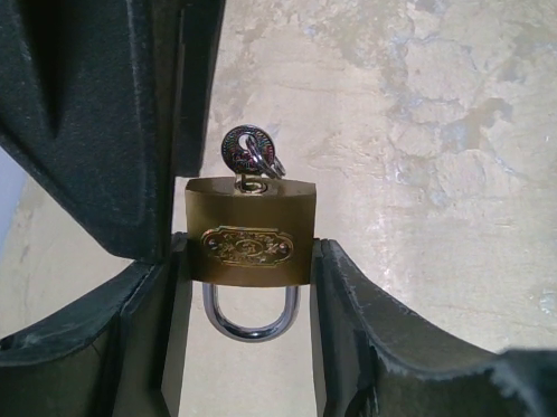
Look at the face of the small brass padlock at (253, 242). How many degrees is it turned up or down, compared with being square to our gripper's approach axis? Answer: 27° up
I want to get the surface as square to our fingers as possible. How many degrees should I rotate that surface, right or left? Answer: Turn it 5° right
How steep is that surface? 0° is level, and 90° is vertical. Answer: 57°
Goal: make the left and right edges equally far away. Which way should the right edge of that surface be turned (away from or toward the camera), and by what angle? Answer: Turn it 8° away from the camera
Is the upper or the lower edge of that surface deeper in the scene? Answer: The lower edge
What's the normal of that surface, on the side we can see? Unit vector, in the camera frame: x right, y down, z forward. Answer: x=-0.07, y=0.43, z=-0.90
